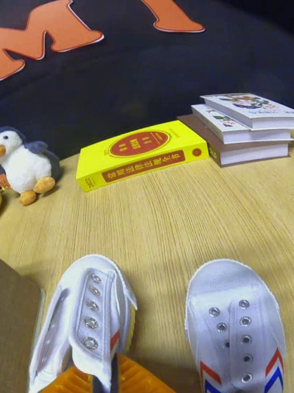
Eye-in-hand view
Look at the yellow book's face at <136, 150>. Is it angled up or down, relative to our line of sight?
Up.
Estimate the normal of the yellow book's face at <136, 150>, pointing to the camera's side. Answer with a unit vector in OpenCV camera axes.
x=-0.26, y=-0.75, z=-0.60
